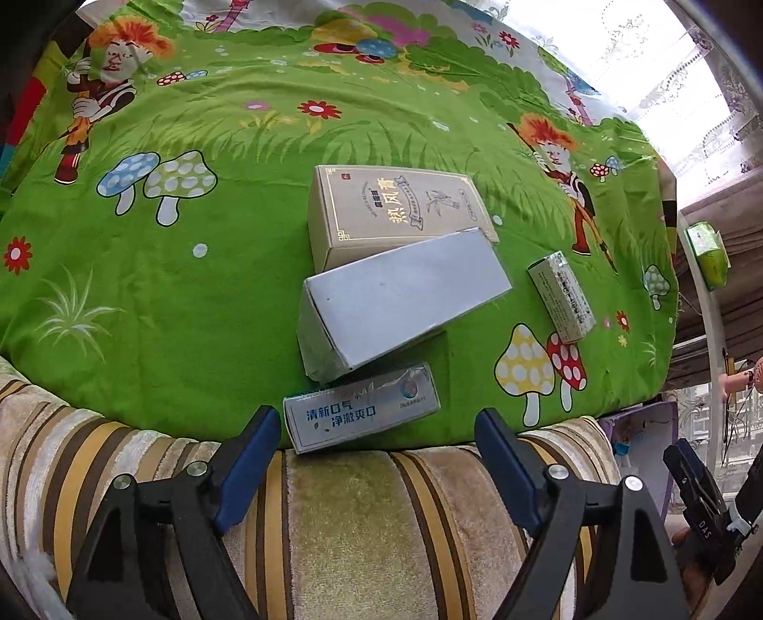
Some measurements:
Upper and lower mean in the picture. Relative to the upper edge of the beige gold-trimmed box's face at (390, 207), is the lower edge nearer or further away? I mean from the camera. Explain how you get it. Normal (right, down, forward): x=0.30, y=-0.32, z=-0.90
Result: nearer
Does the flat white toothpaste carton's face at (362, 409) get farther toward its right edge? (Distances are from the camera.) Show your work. Normal (right, down, forward): x=0.33, y=-0.32, z=-0.89
Result: yes
